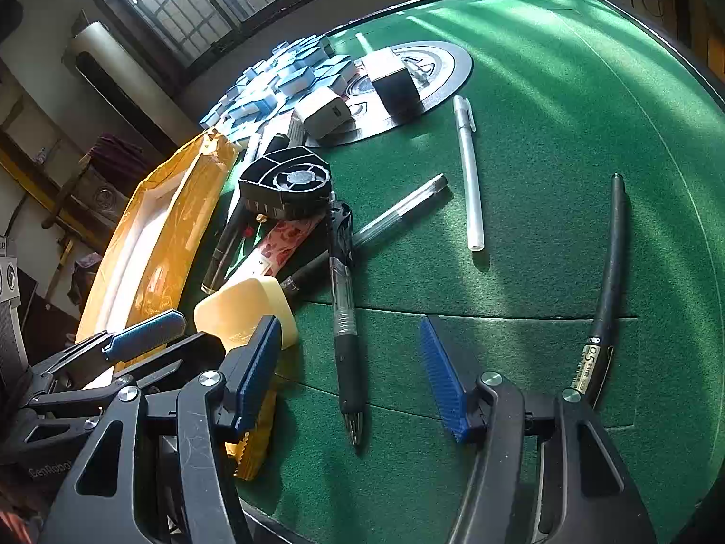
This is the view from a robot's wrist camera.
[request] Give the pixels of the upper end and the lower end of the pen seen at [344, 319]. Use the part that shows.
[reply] [335, 191] and [355, 446]
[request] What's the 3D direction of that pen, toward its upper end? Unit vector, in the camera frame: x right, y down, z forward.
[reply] [-0.10, -0.88, 0.46]
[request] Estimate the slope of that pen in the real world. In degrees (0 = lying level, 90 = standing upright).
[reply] 5°.
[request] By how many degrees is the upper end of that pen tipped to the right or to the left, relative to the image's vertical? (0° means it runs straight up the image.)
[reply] Left by 5°.
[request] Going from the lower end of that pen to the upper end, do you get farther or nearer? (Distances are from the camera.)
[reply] Farther.
